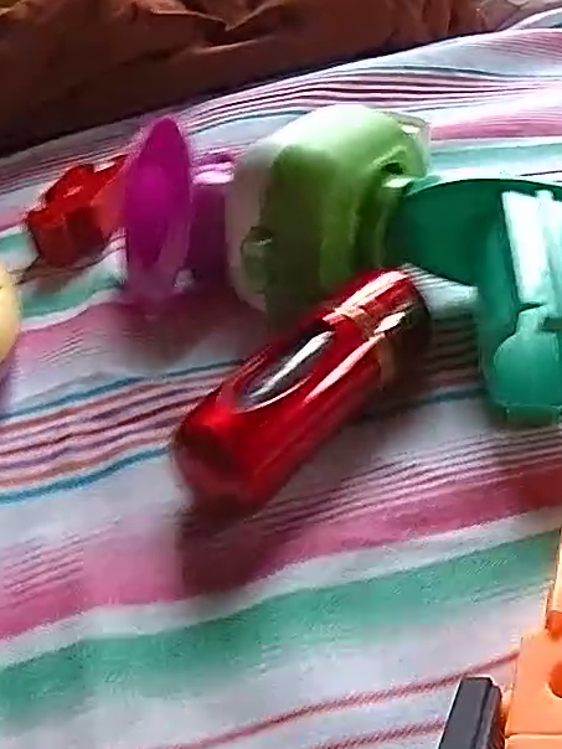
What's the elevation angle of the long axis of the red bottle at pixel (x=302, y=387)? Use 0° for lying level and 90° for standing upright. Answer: 2 degrees
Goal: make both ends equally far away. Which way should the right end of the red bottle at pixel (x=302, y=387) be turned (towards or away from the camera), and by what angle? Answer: turn it towards the camera by 31 degrees
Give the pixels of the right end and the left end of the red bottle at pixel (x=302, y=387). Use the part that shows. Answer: (x=418, y=290) and (x=191, y=489)
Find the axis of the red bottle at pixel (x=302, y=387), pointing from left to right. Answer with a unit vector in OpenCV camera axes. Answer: (0.68, -0.56, 0.48)
